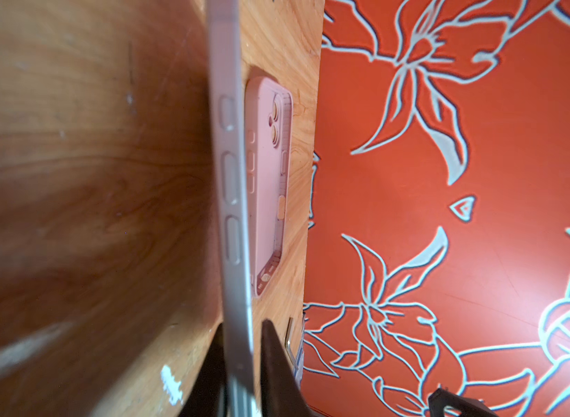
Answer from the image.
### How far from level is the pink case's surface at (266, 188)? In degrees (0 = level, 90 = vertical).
2°.

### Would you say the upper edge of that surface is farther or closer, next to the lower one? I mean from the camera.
Closer.

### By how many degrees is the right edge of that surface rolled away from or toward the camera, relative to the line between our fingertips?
62° away from the camera.

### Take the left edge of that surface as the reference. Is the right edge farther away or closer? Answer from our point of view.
Farther away.

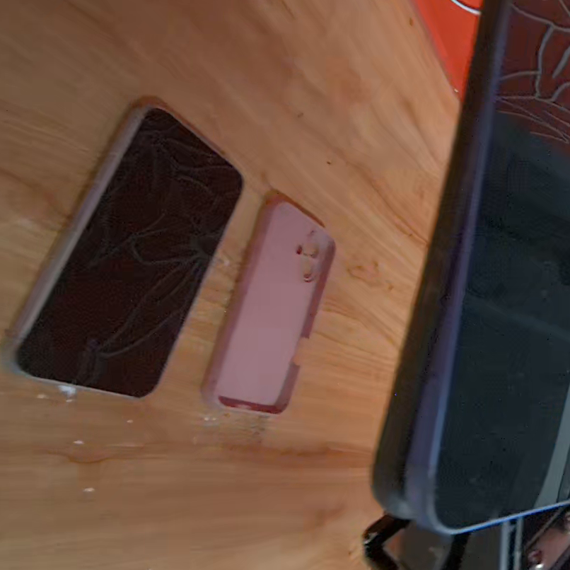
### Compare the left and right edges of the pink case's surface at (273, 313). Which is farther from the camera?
The right edge.

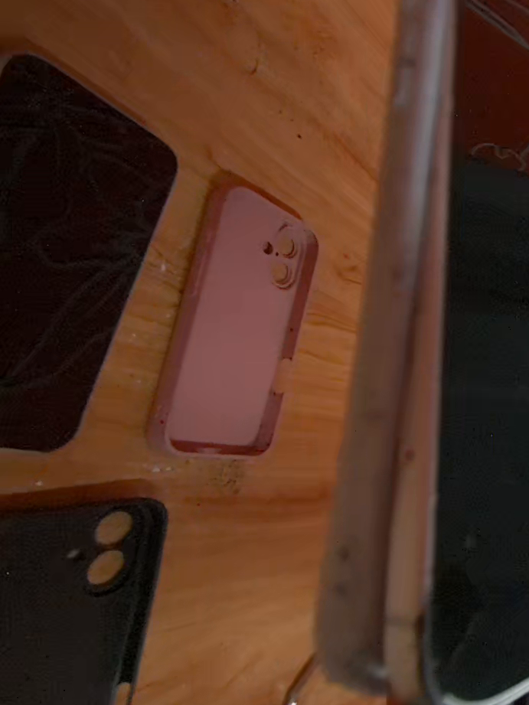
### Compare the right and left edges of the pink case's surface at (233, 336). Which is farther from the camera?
The right edge.

